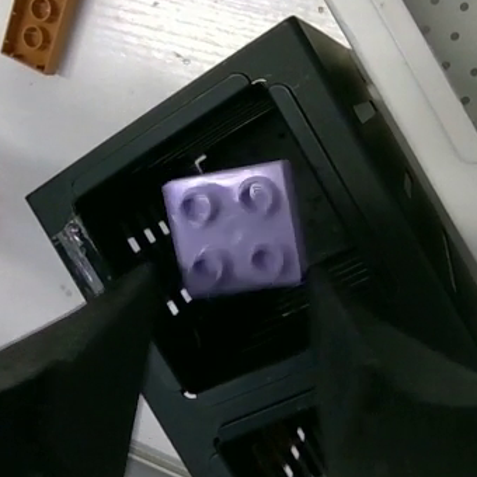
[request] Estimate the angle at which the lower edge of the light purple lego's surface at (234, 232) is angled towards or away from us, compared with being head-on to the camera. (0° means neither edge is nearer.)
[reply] 6 degrees away
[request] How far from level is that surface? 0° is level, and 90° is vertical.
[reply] 20 degrees
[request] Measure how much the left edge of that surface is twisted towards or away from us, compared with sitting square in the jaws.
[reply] 3 degrees towards
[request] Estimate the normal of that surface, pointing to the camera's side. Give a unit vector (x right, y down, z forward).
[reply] [0.02, 0.12, -0.99]
